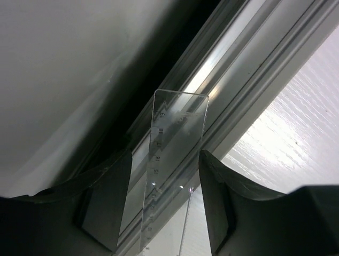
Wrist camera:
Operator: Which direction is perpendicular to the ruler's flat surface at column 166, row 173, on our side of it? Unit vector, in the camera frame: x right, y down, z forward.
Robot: (-0.01, 0.26, -0.96)
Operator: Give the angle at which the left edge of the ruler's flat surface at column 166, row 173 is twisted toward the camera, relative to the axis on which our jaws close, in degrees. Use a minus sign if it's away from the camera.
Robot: 0
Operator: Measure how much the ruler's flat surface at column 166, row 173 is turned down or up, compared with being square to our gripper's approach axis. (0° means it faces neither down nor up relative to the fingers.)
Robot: 35° up
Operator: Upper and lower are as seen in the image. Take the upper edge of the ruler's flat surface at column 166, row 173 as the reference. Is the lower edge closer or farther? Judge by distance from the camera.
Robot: Farther
